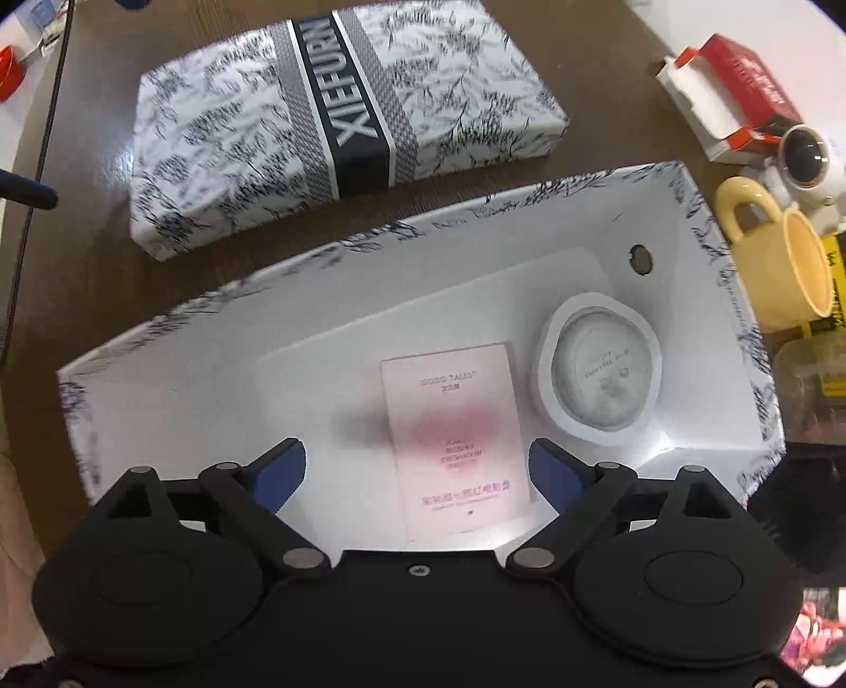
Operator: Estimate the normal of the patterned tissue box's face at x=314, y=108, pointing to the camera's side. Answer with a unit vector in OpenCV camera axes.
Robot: (0.14, -0.15, -0.98)
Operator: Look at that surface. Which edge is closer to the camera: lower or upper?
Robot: Lower.
